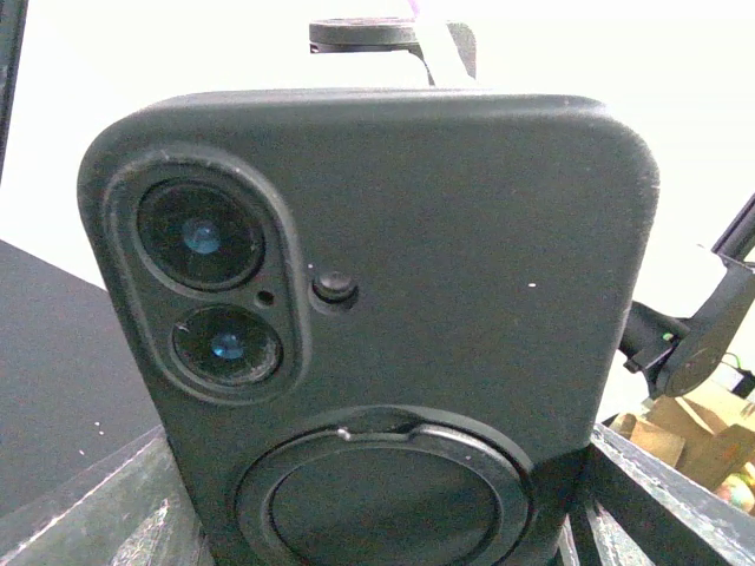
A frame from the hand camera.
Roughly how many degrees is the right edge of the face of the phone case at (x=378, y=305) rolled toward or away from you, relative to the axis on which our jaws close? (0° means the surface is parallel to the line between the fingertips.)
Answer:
3° away from me
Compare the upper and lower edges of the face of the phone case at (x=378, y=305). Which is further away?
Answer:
the lower edge
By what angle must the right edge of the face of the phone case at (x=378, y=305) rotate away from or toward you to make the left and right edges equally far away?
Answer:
turn it 2° toward me
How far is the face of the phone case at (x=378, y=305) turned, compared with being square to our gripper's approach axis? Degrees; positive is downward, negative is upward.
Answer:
1
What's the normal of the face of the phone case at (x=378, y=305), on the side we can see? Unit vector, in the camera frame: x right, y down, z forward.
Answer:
x=0.03, y=0.45, z=-0.89
